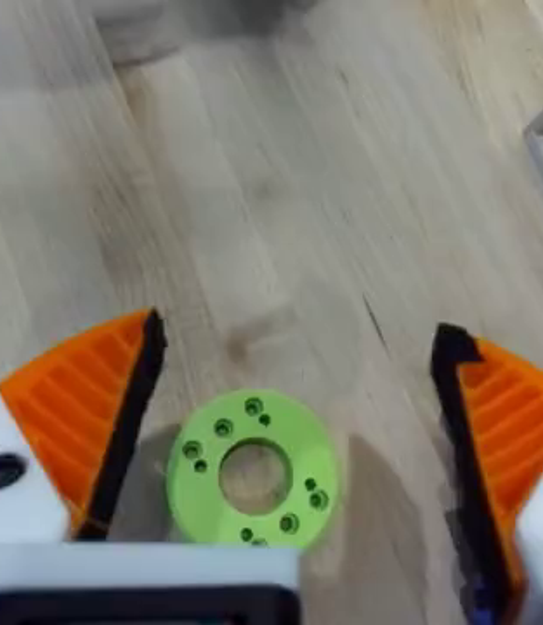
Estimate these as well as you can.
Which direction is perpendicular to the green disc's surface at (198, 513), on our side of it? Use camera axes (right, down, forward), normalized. [0.17, -0.29, -0.94]
